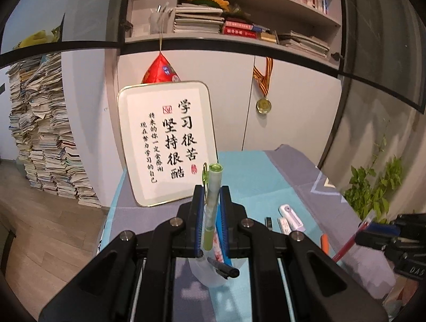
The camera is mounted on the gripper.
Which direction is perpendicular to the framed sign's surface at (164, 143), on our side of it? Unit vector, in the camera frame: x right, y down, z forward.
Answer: (0.42, 0.14, -0.90)
